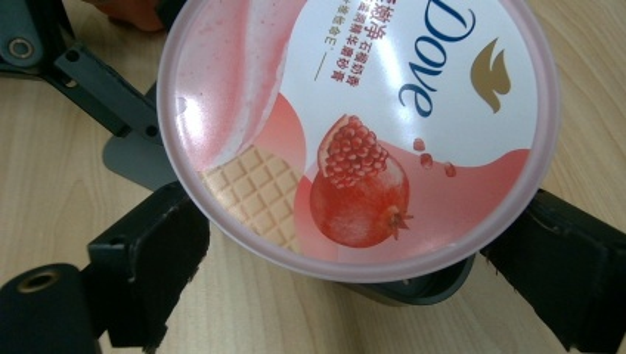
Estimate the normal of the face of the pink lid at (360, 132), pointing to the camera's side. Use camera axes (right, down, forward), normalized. x=-0.02, y=-0.21, z=-0.98
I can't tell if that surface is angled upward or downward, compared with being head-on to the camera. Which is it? Upward.
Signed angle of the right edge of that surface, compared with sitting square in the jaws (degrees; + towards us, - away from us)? 2
